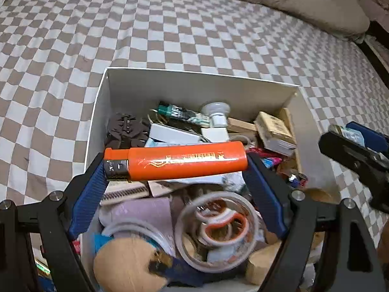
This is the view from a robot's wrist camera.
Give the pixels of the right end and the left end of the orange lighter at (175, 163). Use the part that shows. (246, 155) and (104, 166)
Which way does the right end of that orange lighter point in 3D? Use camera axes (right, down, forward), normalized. [0.98, -0.08, 0.18]
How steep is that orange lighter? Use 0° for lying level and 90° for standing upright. 8 degrees
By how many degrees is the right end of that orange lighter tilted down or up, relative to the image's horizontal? 4 degrees up
